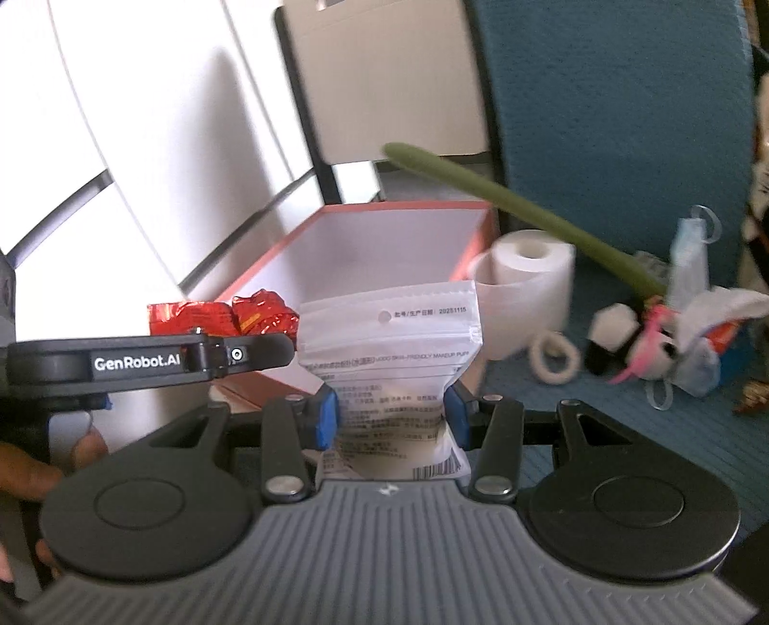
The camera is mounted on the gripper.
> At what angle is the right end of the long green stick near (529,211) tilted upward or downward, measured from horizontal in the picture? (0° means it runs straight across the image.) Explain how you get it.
Ends: right (664,293); left (384,146)
Result: Down by 28 degrees.
